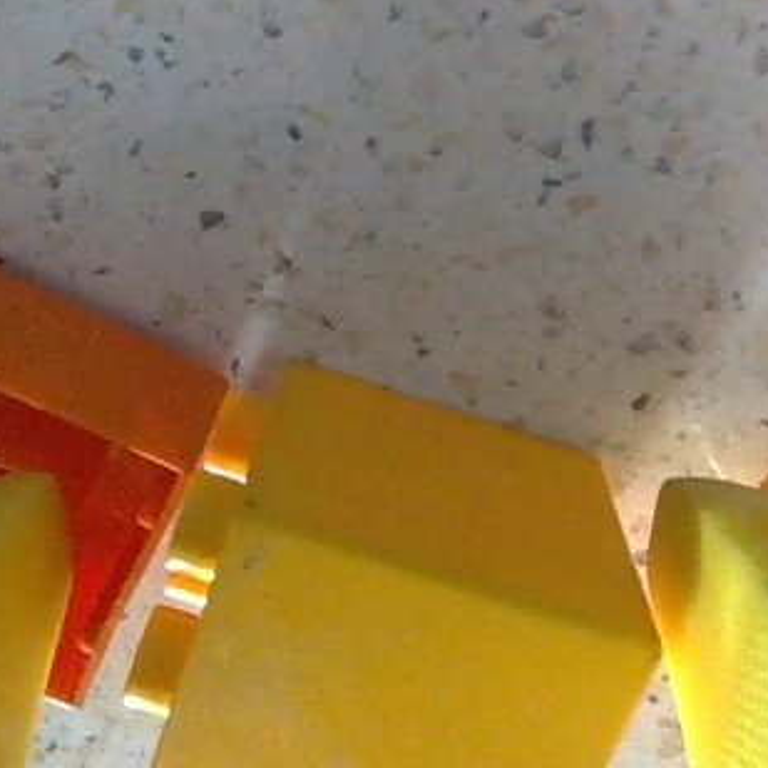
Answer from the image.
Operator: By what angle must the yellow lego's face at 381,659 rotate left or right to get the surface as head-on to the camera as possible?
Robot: turn it right by 4°
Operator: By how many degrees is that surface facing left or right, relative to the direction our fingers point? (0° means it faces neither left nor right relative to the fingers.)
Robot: left by 3°
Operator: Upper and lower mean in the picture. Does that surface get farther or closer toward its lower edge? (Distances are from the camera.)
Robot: farther
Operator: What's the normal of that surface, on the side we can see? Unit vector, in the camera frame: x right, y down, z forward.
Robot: (-0.04, 0.45, -0.89)
